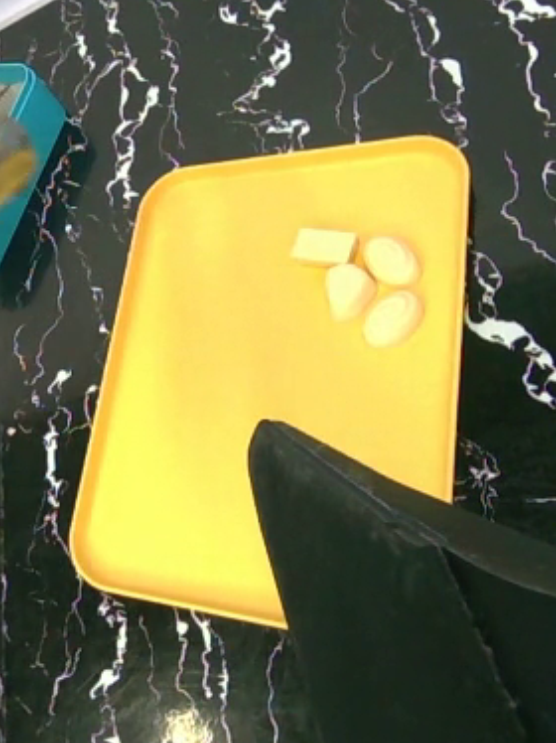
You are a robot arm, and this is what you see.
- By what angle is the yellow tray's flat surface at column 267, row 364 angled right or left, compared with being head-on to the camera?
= Left by 19 degrees
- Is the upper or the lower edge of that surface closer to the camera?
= Lower
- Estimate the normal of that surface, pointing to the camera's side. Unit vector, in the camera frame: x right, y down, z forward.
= [-0.29, -0.36, -0.89]
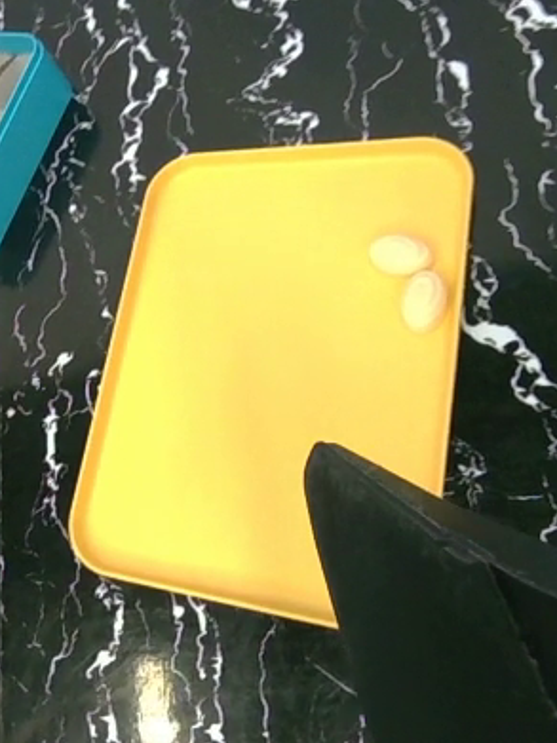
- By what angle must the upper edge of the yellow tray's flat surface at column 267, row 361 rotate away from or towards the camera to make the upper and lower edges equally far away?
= Turn it towards the camera by 21 degrees
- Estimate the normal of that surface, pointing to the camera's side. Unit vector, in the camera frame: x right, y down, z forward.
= [-0.24, -0.34, -0.91]
